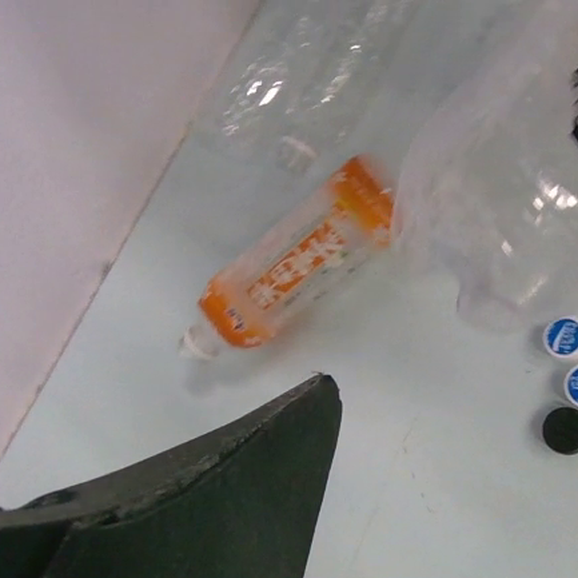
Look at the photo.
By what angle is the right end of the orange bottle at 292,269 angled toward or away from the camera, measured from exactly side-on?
toward the camera by 23°

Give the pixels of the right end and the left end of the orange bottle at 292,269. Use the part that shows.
390,186 and 187,358

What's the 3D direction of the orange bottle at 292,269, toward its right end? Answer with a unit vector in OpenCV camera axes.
(0.68, -0.61, -0.40)

